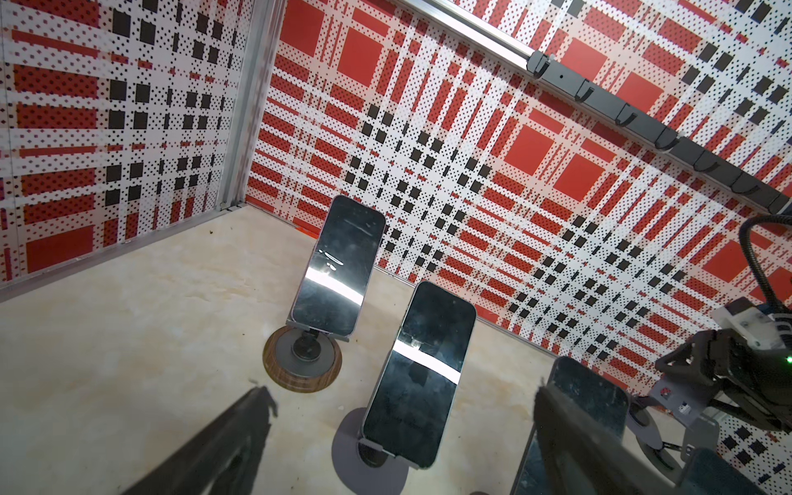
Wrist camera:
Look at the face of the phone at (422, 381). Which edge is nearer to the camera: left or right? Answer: left
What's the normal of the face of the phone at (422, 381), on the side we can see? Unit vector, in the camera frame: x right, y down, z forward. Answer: [0.17, -0.34, -0.92]
